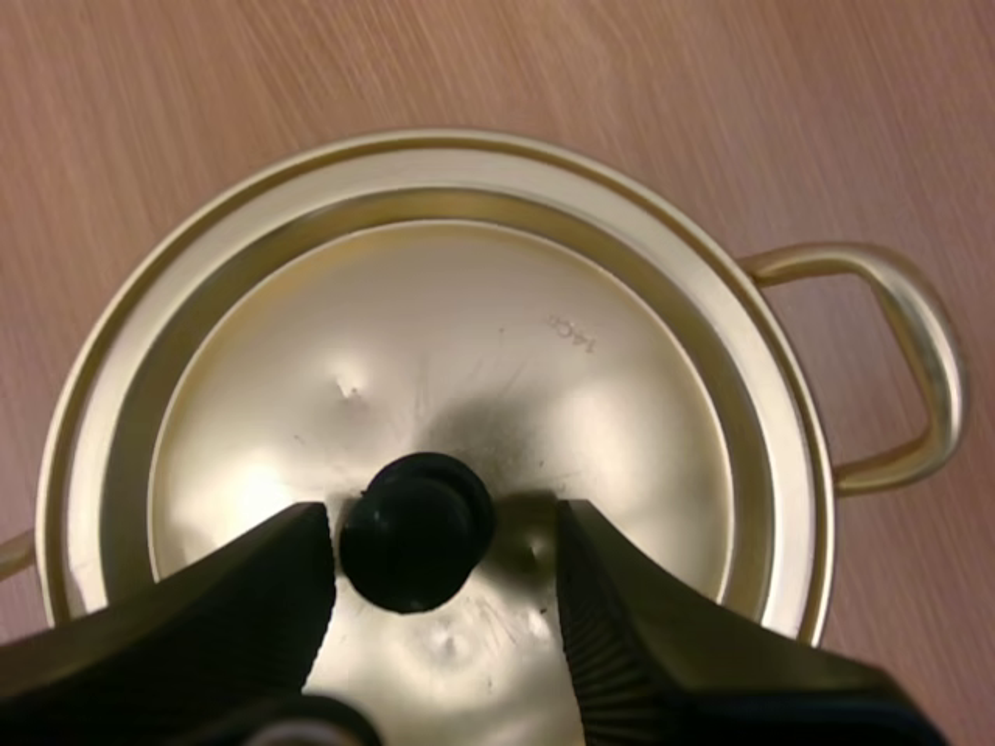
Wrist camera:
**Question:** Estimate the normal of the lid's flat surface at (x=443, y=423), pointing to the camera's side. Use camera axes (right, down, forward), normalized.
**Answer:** (-0.06, -0.08, -1.00)

